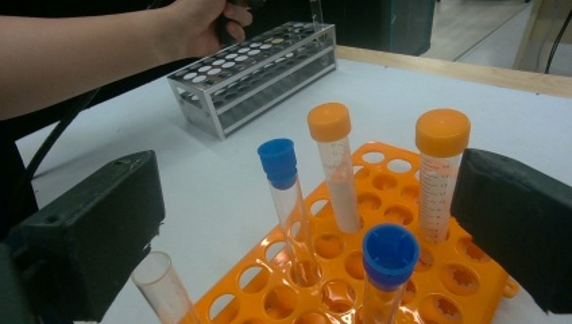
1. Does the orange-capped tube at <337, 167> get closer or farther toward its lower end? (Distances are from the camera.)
Farther
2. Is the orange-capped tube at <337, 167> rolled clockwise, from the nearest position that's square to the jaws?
No
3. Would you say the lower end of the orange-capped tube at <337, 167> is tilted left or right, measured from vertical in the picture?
Right
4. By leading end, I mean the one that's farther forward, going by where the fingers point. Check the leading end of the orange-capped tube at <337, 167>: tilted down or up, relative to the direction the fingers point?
Down
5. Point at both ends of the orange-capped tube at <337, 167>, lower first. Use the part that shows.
<350, 233> and <325, 103>
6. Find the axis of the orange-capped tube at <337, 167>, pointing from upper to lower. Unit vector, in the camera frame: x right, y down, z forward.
[0.24, 0.77, 0.60]
